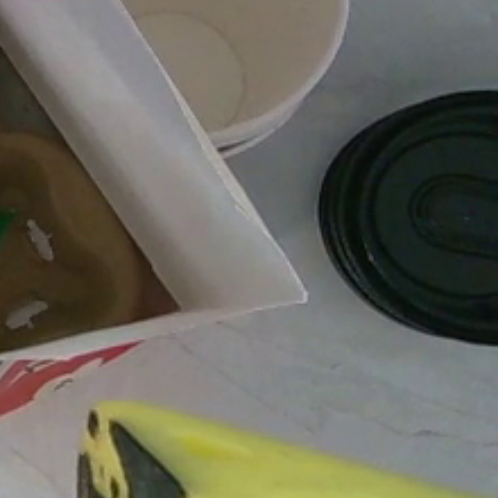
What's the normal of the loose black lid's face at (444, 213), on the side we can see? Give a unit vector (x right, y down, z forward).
x=0.20, y=0.08, z=-0.98

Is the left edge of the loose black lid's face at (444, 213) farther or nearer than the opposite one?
nearer

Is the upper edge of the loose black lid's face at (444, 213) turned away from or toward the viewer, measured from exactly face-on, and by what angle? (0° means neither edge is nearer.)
toward by 2°

